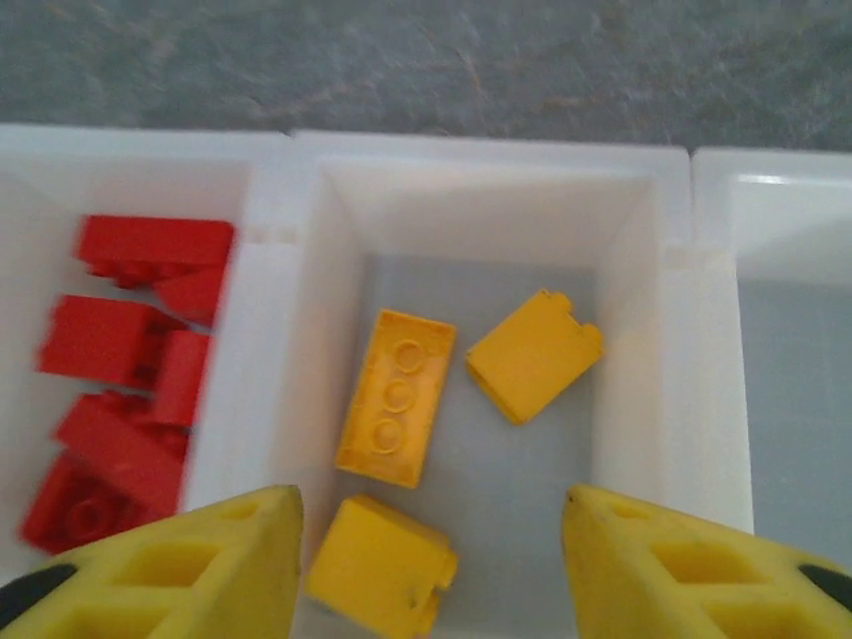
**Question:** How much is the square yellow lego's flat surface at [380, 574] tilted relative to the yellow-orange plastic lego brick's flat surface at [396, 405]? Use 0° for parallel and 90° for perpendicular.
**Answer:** 6°

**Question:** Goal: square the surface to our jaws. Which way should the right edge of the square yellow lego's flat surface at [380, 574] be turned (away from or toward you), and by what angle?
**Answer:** turn it away from me by 2°

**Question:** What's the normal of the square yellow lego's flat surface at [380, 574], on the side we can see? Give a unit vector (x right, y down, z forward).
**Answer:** (-0.04, -0.23, -0.97)

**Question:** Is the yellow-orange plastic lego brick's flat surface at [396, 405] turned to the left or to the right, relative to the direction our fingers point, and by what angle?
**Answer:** left by 10°

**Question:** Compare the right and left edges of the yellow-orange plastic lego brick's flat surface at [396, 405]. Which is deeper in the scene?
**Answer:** left

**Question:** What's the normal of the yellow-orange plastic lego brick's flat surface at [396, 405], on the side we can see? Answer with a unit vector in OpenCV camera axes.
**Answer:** (-0.13, -0.29, -0.95)

